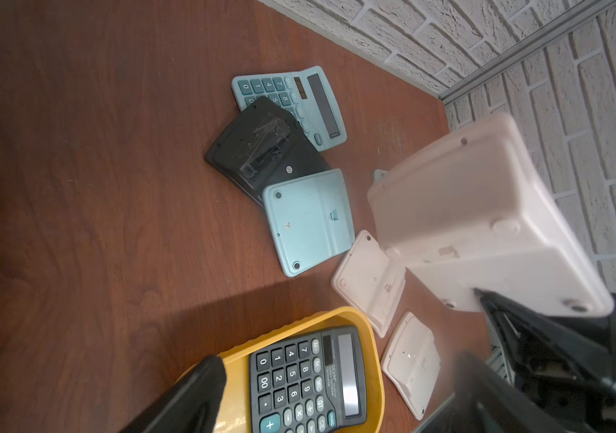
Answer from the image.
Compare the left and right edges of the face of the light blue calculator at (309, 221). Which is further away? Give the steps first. Normal (right, down, forward): (0.40, 0.02, -0.91)
Result: Right.
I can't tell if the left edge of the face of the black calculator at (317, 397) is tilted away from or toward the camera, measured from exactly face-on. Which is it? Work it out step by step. Normal (right, down, forward): (0.41, -0.20, -0.89)
Result: Toward.
